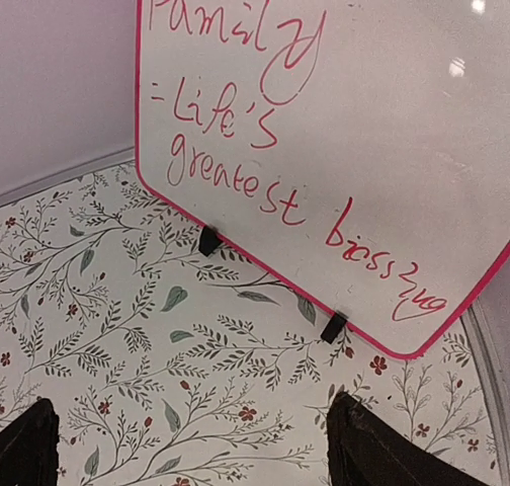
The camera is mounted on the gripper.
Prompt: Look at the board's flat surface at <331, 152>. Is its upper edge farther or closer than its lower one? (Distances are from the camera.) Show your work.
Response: Normal (right, down, forward): (-0.58, 0.46, -0.68)
Result: Closer

